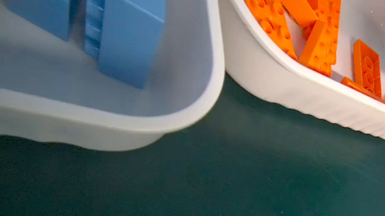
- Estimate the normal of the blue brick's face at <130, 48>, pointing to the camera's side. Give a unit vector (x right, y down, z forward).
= [-0.16, 0.85, -0.49]
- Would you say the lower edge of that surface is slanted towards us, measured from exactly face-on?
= no
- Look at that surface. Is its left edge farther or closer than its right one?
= farther
